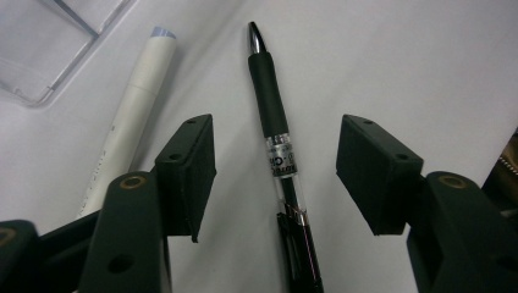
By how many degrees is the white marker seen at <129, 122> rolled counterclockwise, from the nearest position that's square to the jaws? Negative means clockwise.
-22
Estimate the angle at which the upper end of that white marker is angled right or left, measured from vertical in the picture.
right by 23 deg
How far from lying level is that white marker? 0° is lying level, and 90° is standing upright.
0 deg
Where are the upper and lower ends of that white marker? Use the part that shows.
<167, 30> and <89, 219>
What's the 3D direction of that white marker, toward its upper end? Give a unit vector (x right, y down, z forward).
(0.36, -0.93, 0.06)
